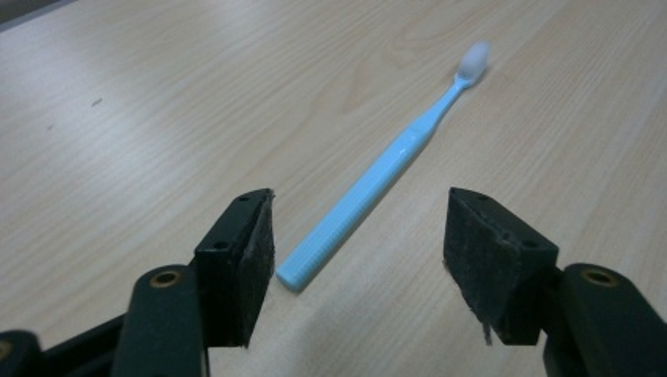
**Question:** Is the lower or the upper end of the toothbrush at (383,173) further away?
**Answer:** the upper end

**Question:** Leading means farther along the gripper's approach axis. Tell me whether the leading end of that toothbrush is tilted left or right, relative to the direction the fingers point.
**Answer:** right

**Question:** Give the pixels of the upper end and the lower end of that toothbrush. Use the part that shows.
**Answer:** (493,48) and (284,285)

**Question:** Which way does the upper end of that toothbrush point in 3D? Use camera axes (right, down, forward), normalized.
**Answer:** [0.63, -0.67, 0.40]

